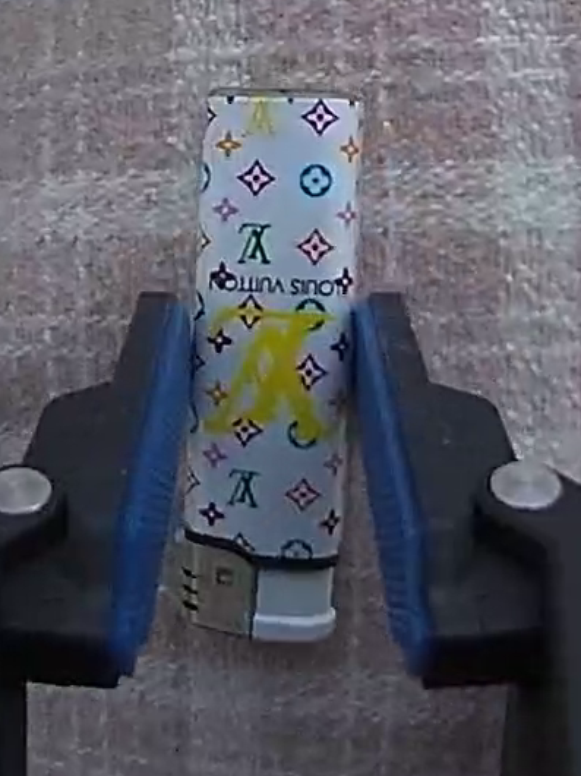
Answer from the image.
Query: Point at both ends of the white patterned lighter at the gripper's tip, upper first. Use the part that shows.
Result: x=279, y=89 and x=259, y=644
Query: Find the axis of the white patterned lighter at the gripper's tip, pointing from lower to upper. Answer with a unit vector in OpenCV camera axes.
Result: (0.03, -0.99, -0.10)
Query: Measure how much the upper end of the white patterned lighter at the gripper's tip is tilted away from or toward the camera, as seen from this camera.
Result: 5° toward
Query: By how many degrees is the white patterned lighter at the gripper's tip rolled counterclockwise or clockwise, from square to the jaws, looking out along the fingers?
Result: 2° clockwise
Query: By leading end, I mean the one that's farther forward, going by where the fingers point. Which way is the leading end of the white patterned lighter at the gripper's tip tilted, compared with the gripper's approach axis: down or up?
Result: Up
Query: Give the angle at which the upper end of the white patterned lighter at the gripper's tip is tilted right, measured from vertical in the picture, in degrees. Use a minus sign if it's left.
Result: 2
